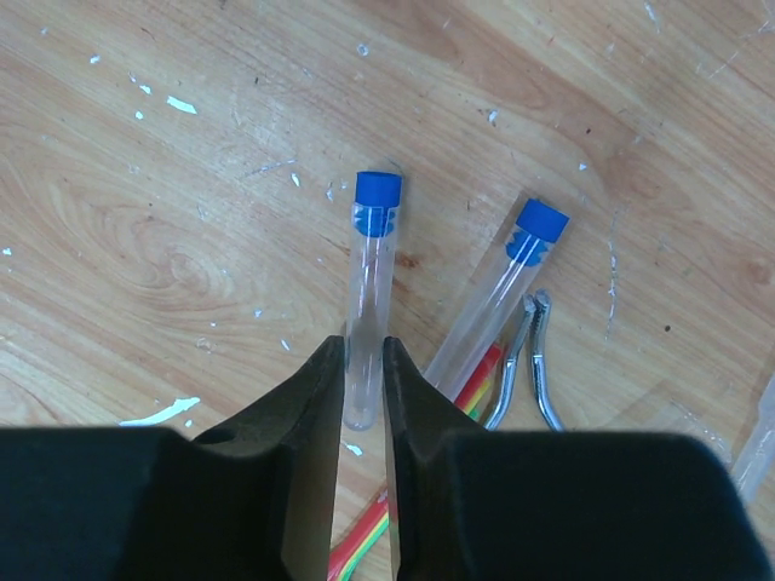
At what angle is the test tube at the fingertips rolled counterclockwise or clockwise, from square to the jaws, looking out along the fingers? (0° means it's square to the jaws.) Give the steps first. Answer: Ends: upper (x=382, y=172); lower (x=357, y=430)
Axis, lower to upper (right, down, forward): x=0.10, y=-0.91, z=-0.40
Fingers: x=0.00, y=-0.77, z=0.64
Result: 6° clockwise
